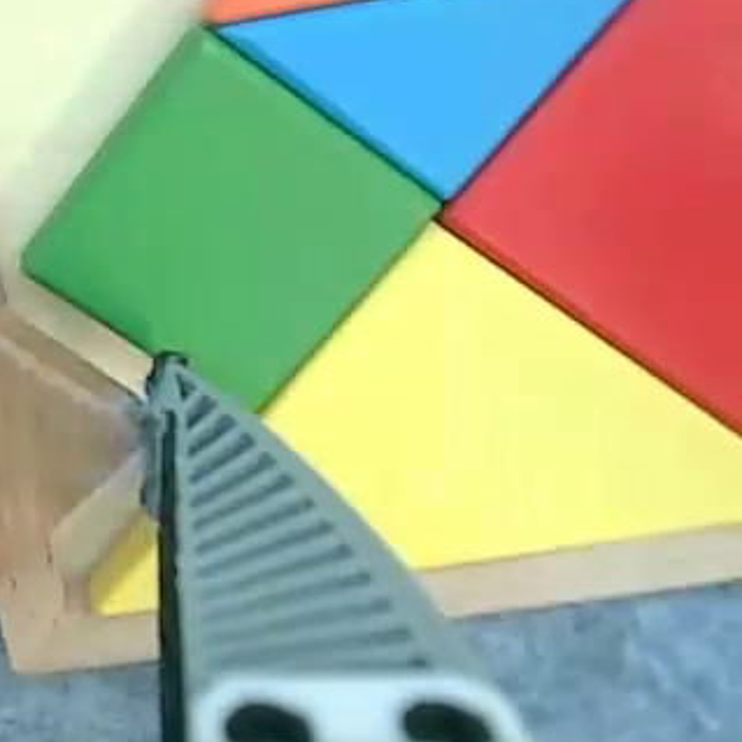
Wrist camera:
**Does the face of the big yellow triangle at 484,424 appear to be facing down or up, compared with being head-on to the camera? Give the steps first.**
Normal (right, down, forward): x=0.28, y=0.46, z=-0.85
Result: down

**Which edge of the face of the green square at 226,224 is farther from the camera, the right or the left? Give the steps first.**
Normal (right, down, forward): x=0.25, y=0.45, z=-0.86
Result: the right edge

